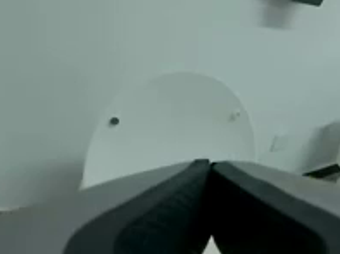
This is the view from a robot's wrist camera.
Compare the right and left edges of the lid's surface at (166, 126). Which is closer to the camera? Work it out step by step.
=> Normal (right, down, forward): (0.27, 0.39, -0.88)
Result: left
